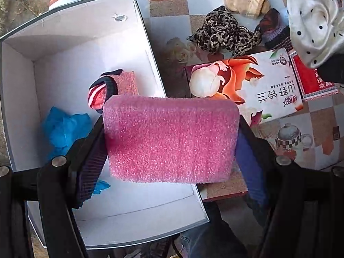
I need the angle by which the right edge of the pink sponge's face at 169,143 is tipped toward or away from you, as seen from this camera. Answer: 1 degree toward me
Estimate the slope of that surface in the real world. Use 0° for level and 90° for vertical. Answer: 22 degrees
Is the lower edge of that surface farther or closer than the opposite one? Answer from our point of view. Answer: farther
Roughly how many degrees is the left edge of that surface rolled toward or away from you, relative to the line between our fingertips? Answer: 1 degree away from me
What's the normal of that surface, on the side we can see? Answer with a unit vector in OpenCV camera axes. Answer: [0.00, 0.39, -0.92]
